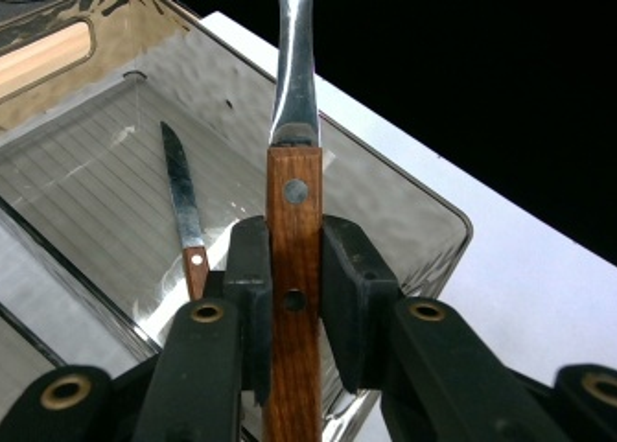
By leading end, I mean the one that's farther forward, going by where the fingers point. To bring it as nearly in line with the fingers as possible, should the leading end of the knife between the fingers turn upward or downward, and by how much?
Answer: Turn it downward by 74°.
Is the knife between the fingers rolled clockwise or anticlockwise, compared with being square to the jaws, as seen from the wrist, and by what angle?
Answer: 0°.
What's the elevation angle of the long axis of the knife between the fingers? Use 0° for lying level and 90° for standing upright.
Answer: 33°.
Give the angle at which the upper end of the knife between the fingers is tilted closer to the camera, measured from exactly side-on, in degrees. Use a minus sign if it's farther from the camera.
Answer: 3
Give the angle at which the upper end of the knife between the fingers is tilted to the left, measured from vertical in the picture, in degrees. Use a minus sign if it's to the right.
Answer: 0
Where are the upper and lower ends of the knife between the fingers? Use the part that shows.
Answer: (295,0) and (295,440)
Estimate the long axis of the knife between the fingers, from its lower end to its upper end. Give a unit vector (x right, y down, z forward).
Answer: [0.00, -1.00, -0.05]
